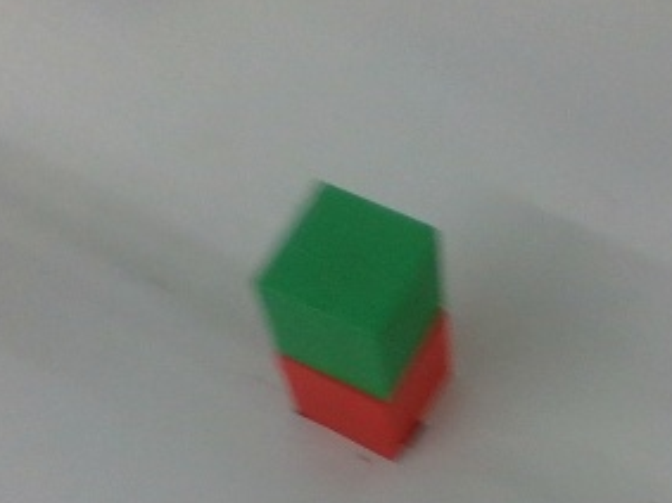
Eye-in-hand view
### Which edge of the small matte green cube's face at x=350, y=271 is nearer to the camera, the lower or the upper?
Lower

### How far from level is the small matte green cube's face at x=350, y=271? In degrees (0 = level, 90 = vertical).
1°

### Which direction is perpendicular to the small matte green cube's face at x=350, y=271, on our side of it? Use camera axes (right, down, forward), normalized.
(-0.13, -0.54, -0.83)

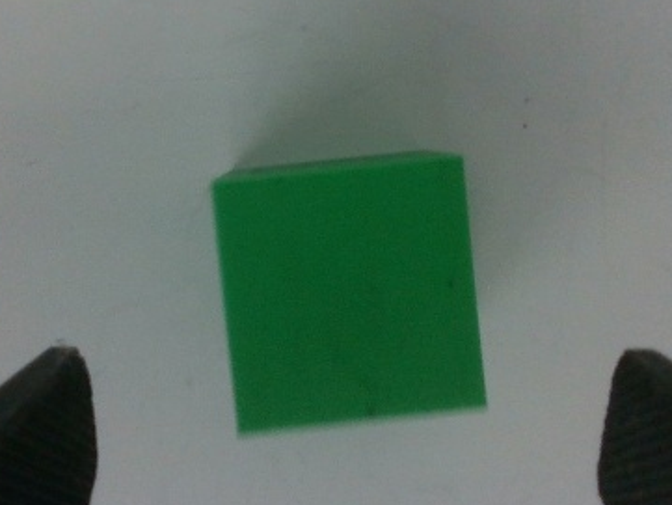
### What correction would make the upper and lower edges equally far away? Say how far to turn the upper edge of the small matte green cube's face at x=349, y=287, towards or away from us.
Turn it away from us by 10°

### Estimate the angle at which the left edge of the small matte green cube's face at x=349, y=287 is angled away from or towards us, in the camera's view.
Towards by 3°

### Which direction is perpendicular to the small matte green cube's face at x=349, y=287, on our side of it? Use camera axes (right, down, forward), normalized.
(0.04, 0.13, -0.99)

